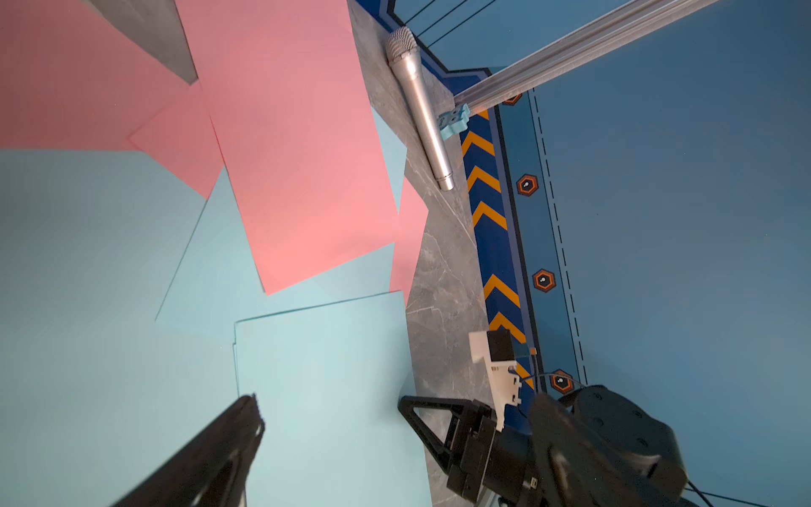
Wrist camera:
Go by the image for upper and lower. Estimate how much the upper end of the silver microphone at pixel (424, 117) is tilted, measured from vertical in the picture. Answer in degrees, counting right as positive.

-19

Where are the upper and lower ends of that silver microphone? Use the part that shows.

(395, 30) and (449, 190)

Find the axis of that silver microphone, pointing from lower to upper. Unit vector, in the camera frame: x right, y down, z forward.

x=-0.39, y=-0.81, z=-0.45

